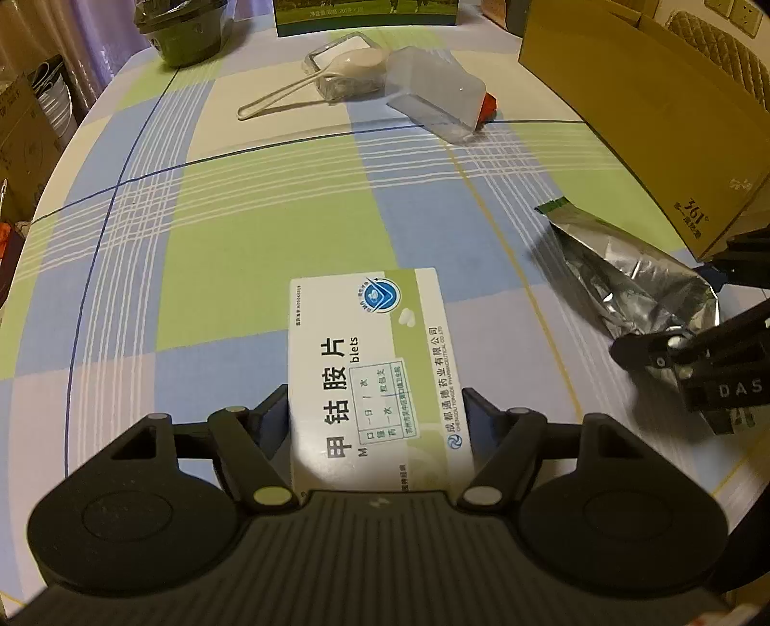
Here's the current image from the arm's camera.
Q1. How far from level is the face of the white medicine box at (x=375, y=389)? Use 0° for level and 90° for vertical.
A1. 4 degrees

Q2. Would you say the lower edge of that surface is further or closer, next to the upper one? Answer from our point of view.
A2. closer

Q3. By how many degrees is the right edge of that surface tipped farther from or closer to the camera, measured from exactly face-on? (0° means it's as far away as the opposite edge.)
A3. 1 degree farther

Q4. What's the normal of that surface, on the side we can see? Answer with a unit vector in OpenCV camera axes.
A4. x=0.04, y=-0.51, z=-0.86

